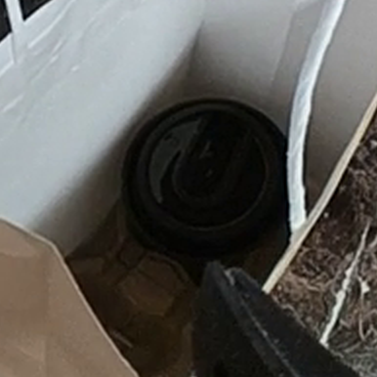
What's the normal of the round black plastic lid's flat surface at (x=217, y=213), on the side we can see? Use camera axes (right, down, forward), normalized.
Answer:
[-0.08, -0.24, -0.97]
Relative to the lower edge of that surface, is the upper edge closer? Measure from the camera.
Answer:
no
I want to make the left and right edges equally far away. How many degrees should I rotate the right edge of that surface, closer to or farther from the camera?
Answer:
turn it 2 deg farther from the camera
